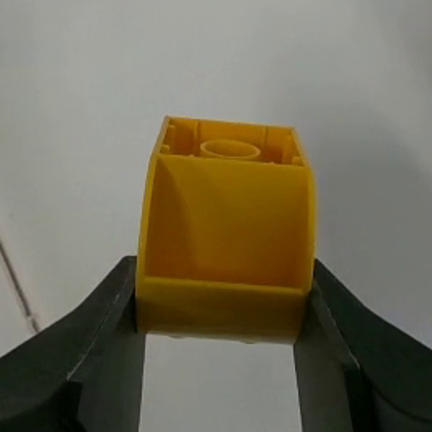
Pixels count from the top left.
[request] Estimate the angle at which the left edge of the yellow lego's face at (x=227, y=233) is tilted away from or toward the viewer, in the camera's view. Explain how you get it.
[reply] Normal (right, down, forward): (-0.01, -0.10, -1.00)
Result: Toward by 1 degree
